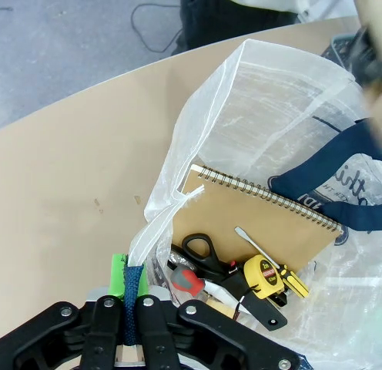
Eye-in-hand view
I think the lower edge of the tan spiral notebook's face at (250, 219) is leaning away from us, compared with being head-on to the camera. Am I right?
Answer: Yep
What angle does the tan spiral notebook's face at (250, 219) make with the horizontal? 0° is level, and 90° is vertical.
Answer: 39 degrees
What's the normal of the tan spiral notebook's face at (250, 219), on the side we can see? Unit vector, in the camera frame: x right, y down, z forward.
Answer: (-0.11, 0.48, -0.87)
